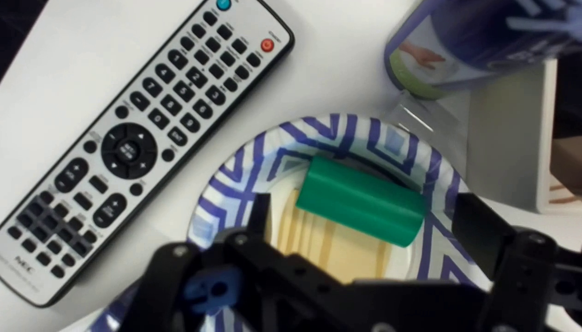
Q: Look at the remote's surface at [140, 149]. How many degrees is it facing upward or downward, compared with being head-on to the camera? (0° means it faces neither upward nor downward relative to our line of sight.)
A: 0°
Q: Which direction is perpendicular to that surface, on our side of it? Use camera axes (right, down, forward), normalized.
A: [-0.01, 0.05, -1.00]
